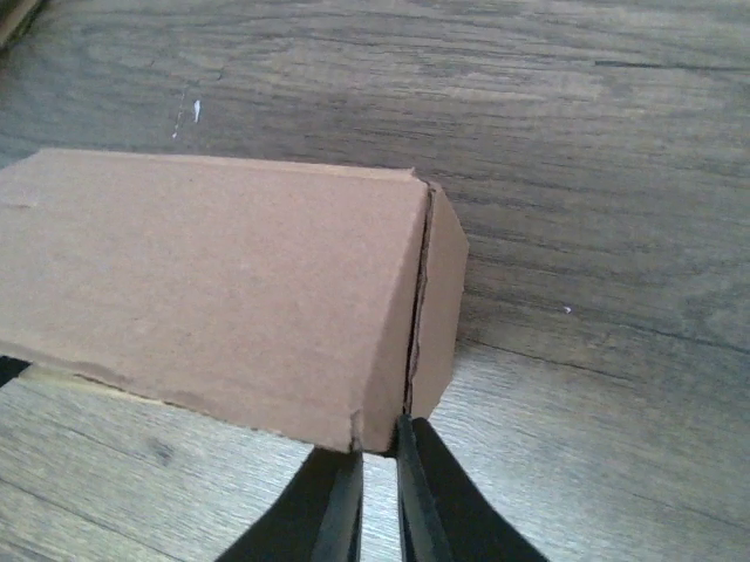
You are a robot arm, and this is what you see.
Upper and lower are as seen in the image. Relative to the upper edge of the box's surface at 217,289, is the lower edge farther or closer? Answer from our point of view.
Closer
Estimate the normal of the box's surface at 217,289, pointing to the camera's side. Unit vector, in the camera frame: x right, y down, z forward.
x=-0.07, y=-0.64, z=-0.76
